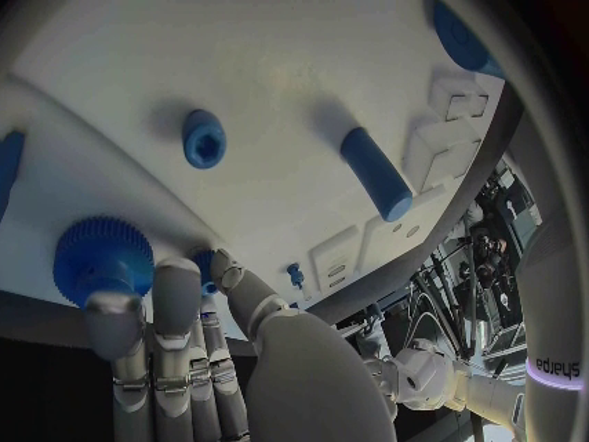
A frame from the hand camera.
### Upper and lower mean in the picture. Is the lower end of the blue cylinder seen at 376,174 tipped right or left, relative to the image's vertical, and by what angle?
36° right

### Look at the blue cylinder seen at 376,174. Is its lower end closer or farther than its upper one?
closer

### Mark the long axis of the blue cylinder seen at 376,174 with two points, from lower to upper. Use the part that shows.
403,214 and 346,136

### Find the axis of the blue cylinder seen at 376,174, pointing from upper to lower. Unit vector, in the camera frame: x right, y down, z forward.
(0.46, 0.72, -0.53)

